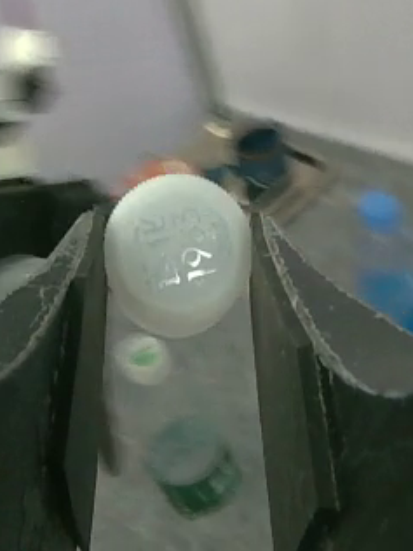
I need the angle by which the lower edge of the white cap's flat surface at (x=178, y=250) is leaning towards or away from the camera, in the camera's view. 1 deg away
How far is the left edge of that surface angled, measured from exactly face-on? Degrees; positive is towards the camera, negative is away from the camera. 3
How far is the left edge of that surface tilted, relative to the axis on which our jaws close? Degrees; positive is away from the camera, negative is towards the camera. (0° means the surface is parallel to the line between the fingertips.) -4
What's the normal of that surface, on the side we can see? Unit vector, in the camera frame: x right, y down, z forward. [0.09, 0.05, -0.99]
